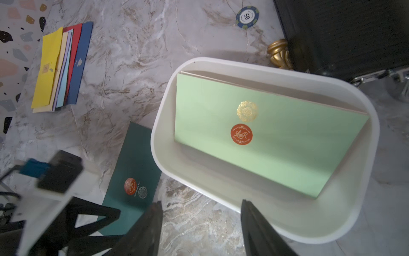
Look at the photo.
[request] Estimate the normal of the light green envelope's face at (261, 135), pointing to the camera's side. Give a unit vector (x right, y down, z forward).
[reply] (-0.43, 0.33, -0.84)
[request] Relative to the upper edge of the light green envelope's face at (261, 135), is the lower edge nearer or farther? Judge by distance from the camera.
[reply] Farther.
